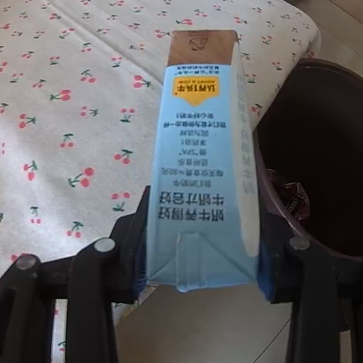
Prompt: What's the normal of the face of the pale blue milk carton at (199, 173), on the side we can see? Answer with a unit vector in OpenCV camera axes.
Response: (-0.02, -0.31, -0.95)

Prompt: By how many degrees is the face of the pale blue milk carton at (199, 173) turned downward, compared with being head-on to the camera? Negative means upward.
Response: -20

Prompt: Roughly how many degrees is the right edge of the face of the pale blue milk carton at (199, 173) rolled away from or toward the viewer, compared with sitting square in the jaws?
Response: away by 2 degrees

